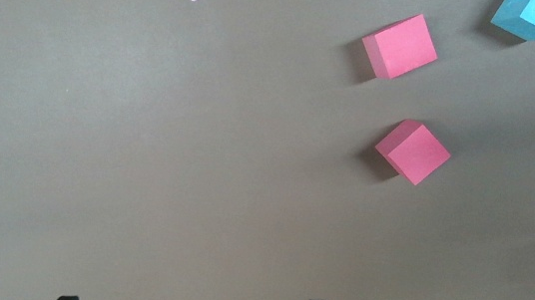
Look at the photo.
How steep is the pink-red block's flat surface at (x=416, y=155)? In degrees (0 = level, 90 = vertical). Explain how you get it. Normal (right, down, forward): (0.03, 0.17, -0.99)
Up: (0.04, 0.19, -0.98)
Result: 2°
